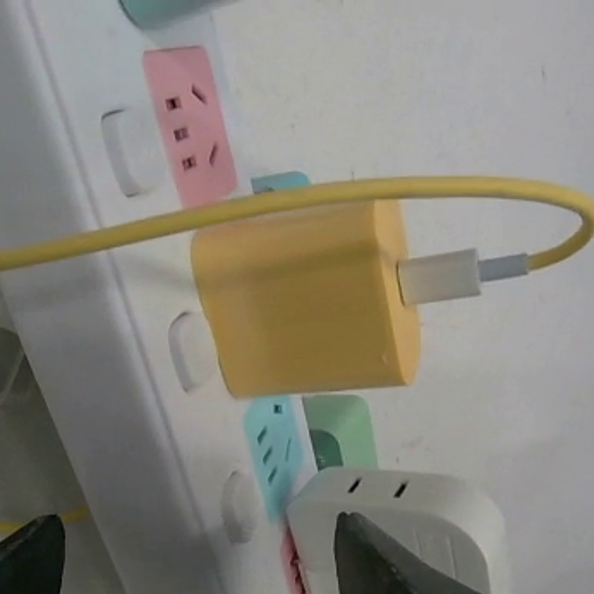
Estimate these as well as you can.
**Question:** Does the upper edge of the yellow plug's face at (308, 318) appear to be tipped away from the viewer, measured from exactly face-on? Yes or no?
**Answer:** no

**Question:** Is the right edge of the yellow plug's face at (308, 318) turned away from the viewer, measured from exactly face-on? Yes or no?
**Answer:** no

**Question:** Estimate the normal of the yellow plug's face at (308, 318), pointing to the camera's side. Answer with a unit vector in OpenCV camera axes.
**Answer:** x=-0.21, y=0.34, z=-0.91

